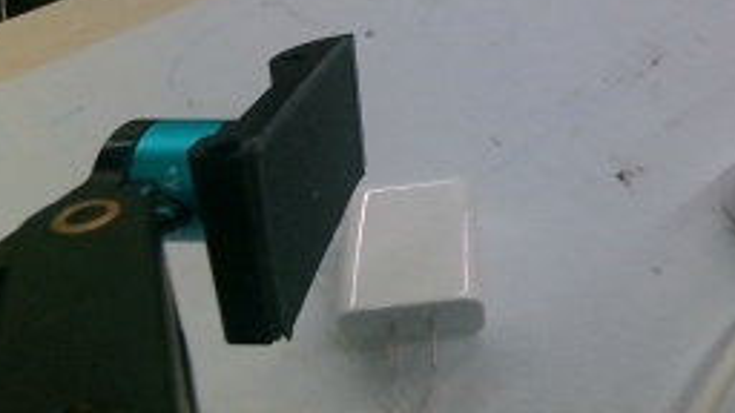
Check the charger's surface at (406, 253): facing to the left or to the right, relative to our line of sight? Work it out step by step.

Normal (right, down, forward): x=-0.16, y=-0.57, z=-0.81
Result: Left

